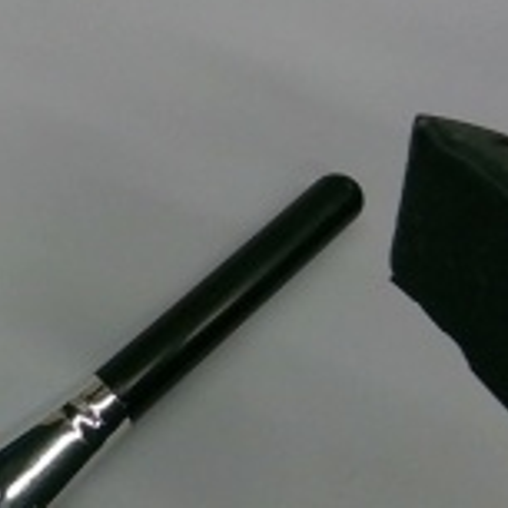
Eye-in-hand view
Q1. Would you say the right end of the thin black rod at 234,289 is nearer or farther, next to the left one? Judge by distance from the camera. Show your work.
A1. Ends: right 355,182; left 114,395
Axis, left to right (right, down, forward): [0.67, -0.60, 0.43]
Result: Farther.

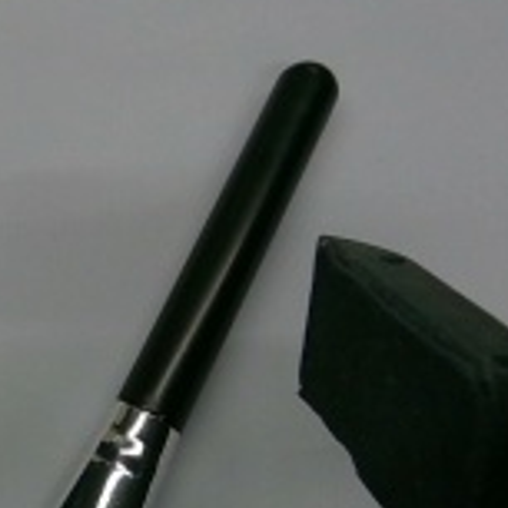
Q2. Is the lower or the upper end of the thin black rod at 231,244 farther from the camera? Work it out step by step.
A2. Ends: upper 320,66; lower 147,413
Axis, lower to upper (right, down, forward): [0.40, -0.84, 0.36]
Result: Upper.

